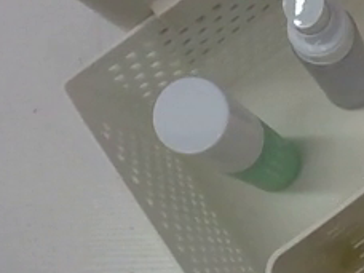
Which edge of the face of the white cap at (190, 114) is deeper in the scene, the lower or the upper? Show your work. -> Normal (right, down, forward): (-0.39, -0.15, -0.91)
Result: the upper edge
